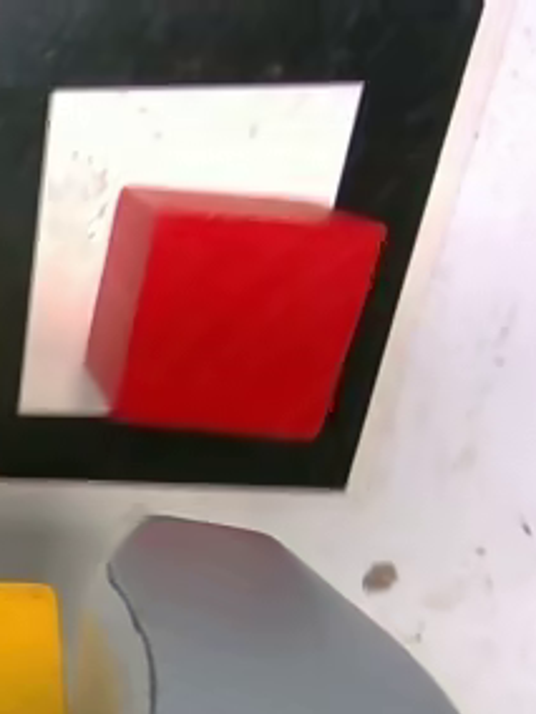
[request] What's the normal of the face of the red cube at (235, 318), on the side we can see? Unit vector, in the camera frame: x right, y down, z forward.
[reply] [0.24, 0.25, -0.94]
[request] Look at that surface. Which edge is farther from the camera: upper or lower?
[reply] The lower edge.
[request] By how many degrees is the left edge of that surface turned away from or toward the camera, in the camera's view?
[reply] Toward the camera by 13°.
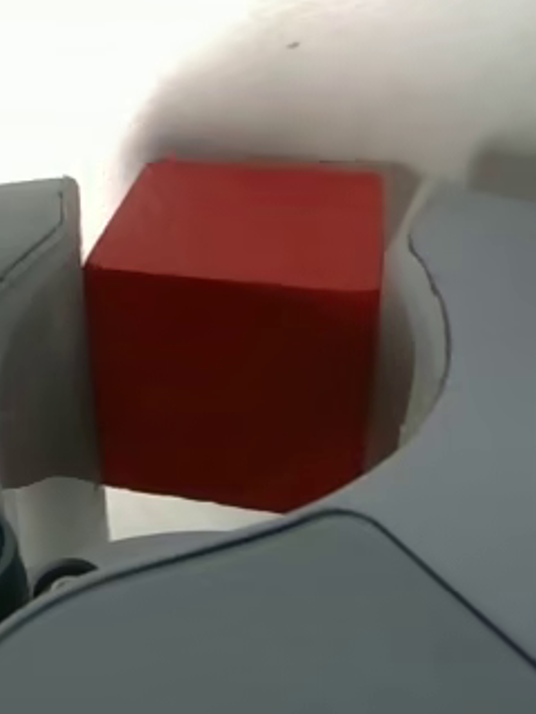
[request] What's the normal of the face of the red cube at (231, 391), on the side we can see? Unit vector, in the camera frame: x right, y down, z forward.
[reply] [-0.11, 0.45, -0.89]
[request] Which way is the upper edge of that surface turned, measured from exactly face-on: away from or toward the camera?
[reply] Toward the camera.
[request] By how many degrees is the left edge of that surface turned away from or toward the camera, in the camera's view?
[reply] Away from the camera by 10°.
